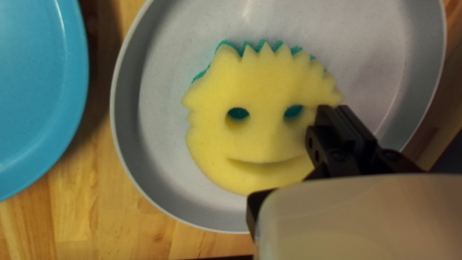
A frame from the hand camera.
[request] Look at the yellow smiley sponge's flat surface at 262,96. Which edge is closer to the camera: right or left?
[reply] the left edge
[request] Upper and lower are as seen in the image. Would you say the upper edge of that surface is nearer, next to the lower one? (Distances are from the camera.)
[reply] yes
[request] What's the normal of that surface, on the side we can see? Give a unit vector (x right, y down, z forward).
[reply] (0.11, 0.43, -0.90)
